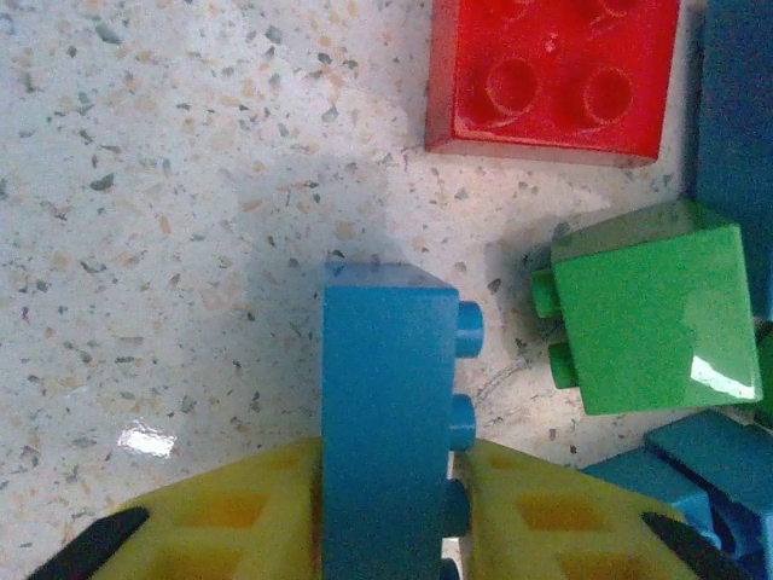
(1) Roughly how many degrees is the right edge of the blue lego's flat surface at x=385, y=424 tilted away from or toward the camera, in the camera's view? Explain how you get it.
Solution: Normal (right, down, forward): [0.10, 0.23, -0.97]
Result: Away by 7 degrees.
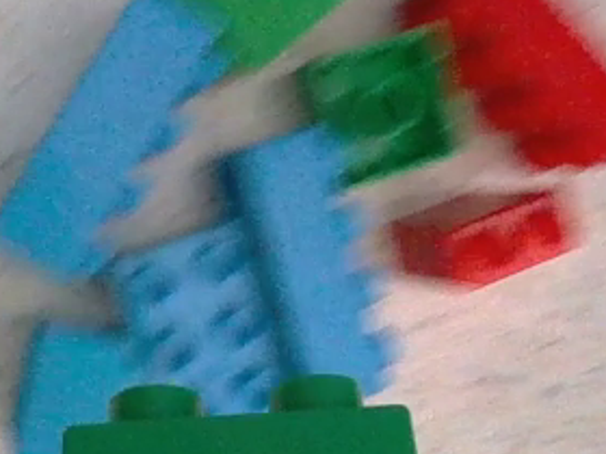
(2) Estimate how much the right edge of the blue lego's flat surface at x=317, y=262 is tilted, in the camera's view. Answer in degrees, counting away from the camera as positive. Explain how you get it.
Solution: Normal (right, down, forward): [0.35, 0.02, -0.94]
Result: 21
